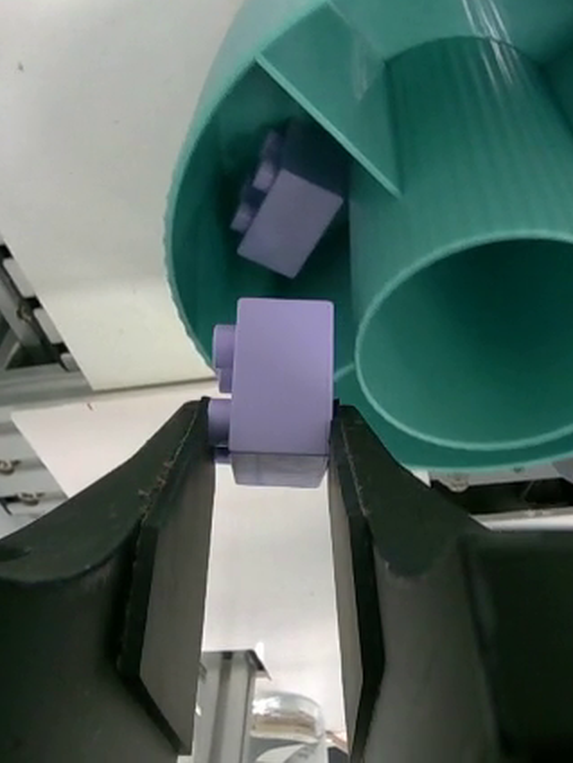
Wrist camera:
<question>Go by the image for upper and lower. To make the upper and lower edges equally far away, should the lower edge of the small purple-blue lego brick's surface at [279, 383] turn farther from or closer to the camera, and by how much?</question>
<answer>turn it farther from the camera by 12°</answer>
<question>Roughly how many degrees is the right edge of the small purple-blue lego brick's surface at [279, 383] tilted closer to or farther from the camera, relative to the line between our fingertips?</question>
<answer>farther by 3°</answer>
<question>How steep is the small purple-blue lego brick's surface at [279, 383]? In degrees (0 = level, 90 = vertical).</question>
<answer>58°</answer>
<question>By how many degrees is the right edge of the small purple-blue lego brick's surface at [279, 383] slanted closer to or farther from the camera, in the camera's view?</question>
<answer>farther by 1°</answer>
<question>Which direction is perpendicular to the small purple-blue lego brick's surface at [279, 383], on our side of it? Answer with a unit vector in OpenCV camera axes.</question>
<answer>[0.02, -0.21, -0.98]</answer>
